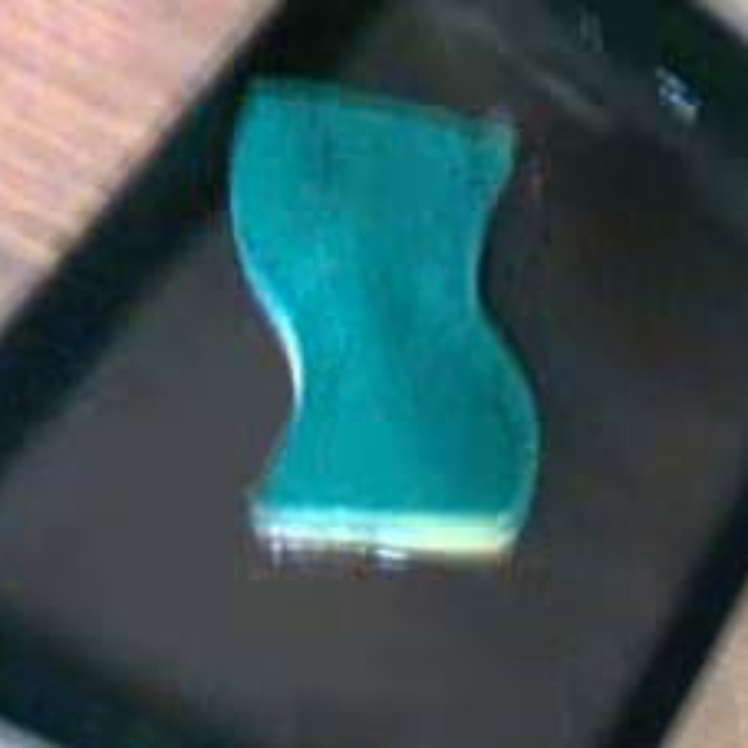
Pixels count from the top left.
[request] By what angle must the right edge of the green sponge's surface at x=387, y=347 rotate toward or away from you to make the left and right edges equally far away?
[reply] Turn it 2° toward me.
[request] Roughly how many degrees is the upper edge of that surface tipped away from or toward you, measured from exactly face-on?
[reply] 17° away.
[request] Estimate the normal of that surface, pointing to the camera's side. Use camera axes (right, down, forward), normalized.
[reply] (0.02, -0.27, -0.96)
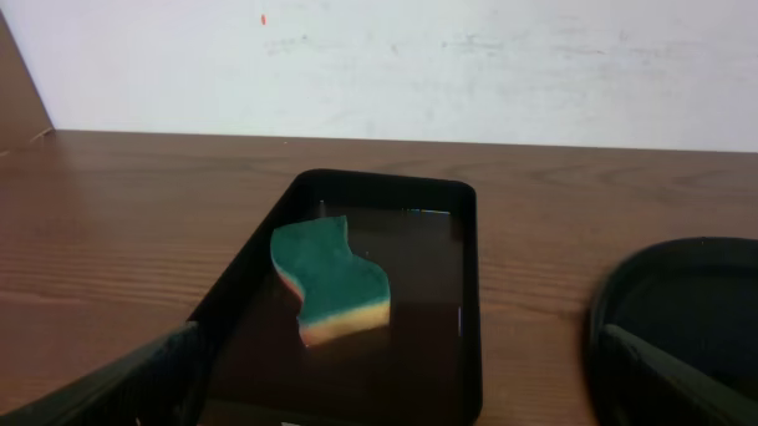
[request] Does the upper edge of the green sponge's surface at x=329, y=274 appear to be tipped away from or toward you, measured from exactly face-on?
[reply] Away.
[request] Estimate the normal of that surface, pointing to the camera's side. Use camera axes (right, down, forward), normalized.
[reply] (0.00, -0.82, -0.57)
